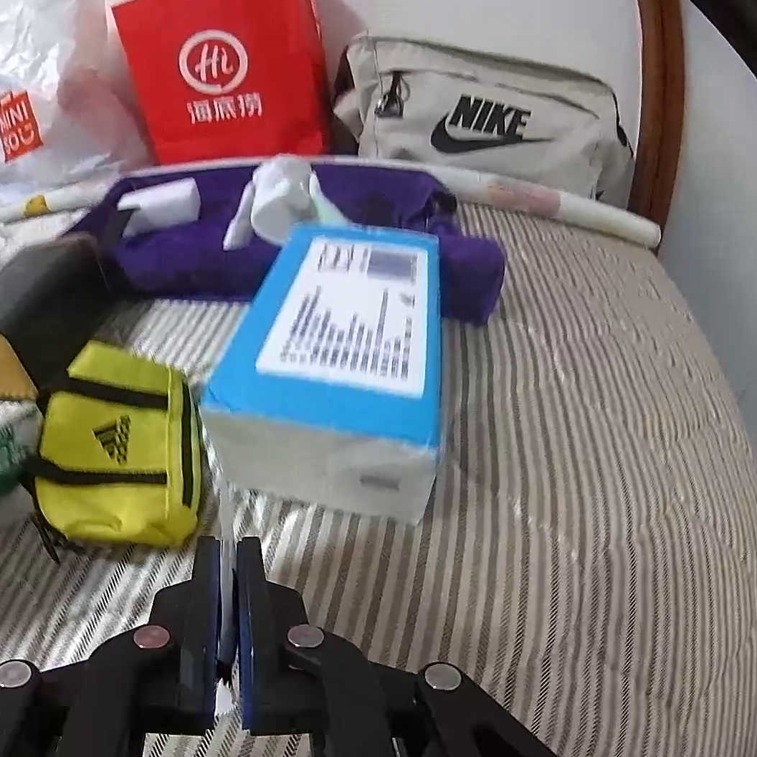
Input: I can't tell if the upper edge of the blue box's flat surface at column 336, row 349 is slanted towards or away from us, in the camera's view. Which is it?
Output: Away.
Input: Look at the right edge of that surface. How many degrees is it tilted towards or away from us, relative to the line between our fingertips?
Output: 11° towards.
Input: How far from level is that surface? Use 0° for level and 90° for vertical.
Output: 1°.
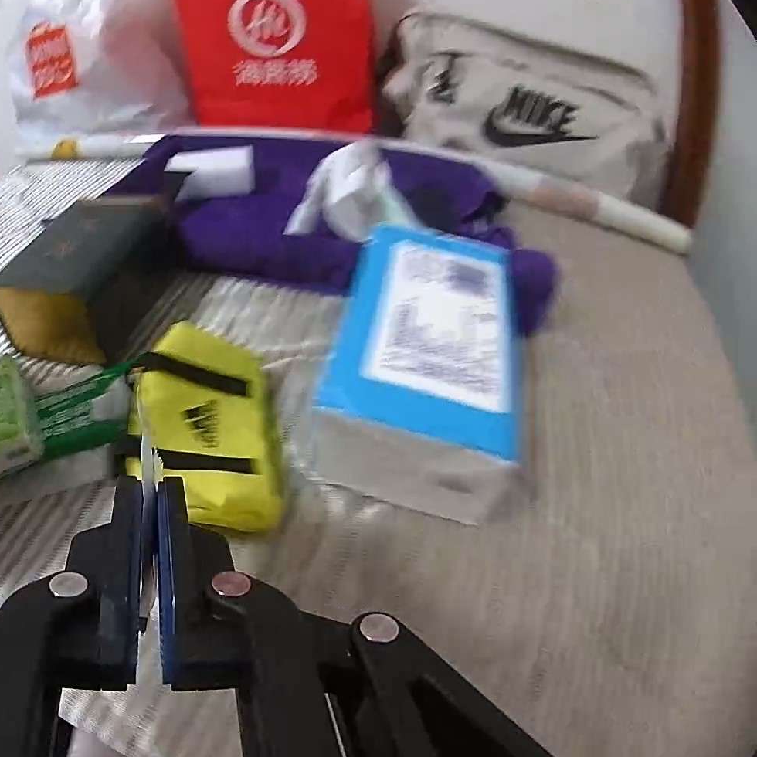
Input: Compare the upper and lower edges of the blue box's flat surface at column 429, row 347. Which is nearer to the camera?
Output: Lower.
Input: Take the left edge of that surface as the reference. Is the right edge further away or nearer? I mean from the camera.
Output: Further away.
